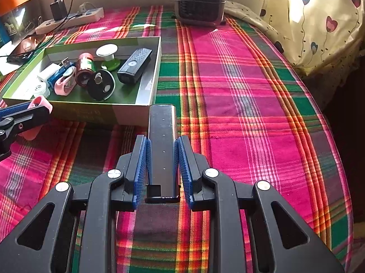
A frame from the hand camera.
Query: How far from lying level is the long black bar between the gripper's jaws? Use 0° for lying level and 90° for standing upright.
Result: 3 degrees
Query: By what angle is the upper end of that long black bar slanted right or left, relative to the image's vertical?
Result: 1 degree left
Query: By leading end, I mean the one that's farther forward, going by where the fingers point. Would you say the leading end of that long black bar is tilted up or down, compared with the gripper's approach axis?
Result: up
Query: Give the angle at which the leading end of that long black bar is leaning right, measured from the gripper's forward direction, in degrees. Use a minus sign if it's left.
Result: 0
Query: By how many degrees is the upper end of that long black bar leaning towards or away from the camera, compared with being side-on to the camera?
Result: 24 degrees away
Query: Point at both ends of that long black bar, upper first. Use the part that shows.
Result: (162, 104) and (163, 203)
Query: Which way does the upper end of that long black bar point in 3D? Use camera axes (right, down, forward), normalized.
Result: (-0.08, -0.88, 0.47)
